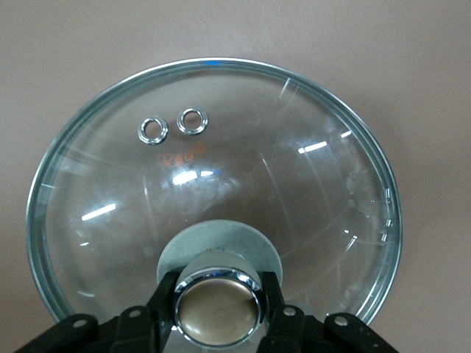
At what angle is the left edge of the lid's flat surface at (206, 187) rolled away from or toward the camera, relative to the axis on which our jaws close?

2 degrees toward the camera

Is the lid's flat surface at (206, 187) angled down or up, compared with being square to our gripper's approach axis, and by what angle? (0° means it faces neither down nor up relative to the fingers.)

8 degrees down

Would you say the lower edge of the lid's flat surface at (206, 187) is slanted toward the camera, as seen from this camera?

no

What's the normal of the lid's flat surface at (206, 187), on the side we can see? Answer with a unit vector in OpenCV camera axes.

(0.02, 0.22, -0.98)

